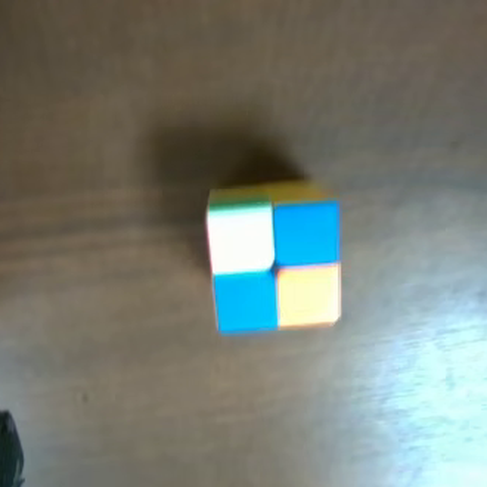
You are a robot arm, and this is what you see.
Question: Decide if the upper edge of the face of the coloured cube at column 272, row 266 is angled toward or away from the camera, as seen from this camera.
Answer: toward the camera

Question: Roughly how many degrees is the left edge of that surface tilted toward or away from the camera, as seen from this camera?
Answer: 4 degrees toward the camera

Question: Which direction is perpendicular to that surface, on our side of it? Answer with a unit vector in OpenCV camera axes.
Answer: x=0.01, y=0.25, z=-0.97

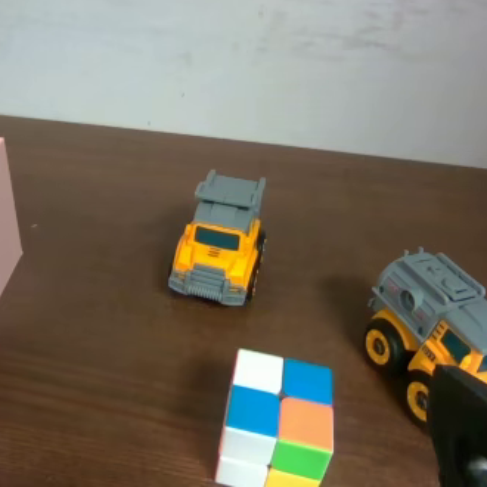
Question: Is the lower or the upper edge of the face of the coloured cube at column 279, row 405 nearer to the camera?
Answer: the lower edge

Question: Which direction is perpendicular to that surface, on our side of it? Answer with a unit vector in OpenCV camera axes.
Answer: x=0.14, y=-0.81, z=-0.57

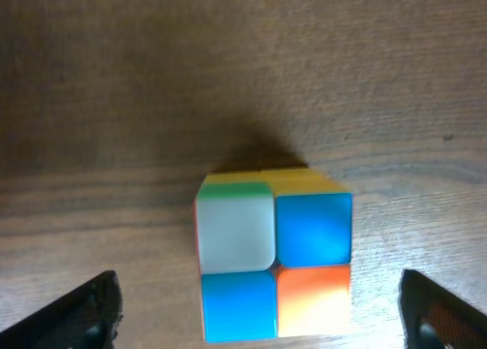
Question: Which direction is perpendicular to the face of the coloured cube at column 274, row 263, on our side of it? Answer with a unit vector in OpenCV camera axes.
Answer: x=0.02, y=0.14, z=-0.99

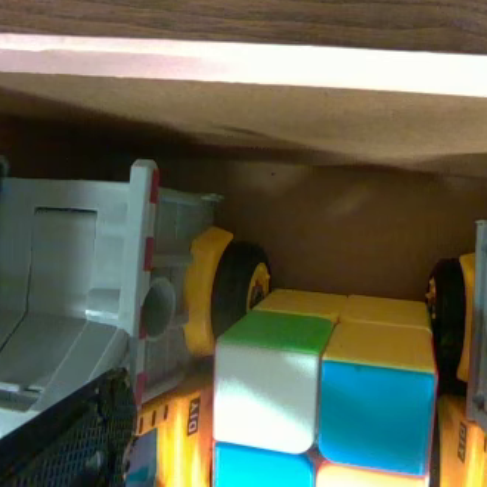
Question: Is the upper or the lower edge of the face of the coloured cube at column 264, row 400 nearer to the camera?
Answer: the upper edge

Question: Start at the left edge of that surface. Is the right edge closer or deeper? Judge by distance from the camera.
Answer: closer

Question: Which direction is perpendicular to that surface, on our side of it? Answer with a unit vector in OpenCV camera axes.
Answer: x=-0.28, y=0.07, z=-0.96

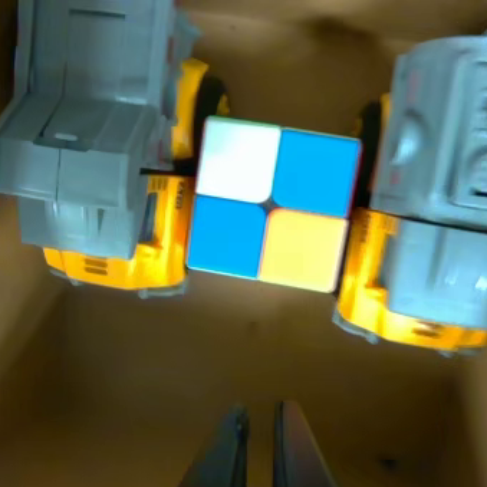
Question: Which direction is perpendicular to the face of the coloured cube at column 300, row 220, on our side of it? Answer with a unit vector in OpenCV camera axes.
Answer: x=-0.11, y=0.13, z=-0.99

